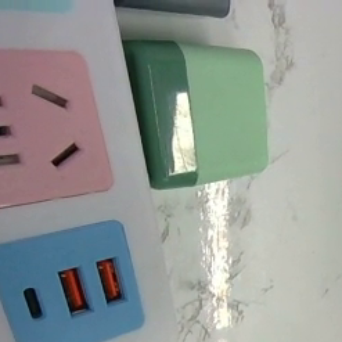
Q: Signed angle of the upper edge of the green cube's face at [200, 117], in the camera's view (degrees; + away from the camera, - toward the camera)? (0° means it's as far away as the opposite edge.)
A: -4
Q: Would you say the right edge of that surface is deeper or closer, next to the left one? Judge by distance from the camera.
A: deeper
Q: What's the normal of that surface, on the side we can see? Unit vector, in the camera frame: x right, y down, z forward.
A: [0.56, 0.11, -0.82]
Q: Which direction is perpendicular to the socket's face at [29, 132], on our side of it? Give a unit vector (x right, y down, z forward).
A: [0.51, 0.09, -0.86]
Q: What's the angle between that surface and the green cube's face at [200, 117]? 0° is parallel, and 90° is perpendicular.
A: 4 degrees
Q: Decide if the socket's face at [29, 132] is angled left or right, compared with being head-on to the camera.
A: right
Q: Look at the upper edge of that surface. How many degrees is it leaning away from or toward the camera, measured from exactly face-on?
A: toward the camera by 3 degrees
